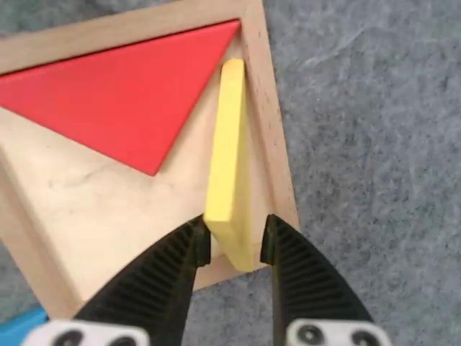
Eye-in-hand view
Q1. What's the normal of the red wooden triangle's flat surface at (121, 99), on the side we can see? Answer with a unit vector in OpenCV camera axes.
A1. x=0.24, y=0.29, z=-0.93

